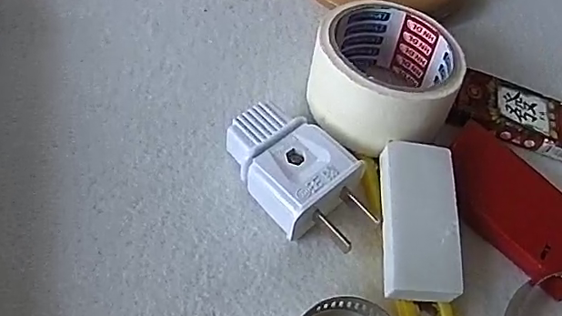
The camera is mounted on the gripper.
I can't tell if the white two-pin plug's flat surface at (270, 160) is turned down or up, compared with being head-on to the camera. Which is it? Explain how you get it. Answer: Normal (right, down, forward): [0.02, -0.60, -0.80]
Result: up
